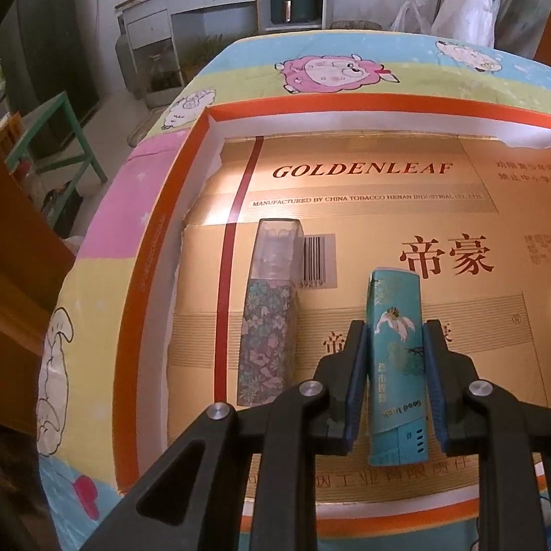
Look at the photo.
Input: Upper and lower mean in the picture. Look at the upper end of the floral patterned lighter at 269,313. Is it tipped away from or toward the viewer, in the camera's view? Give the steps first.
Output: Ends: upper 282,216; lower 265,409
Axis, lower to upper (right, down, forward): x=0.12, y=-0.92, z=0.37
Result: away from the viewer
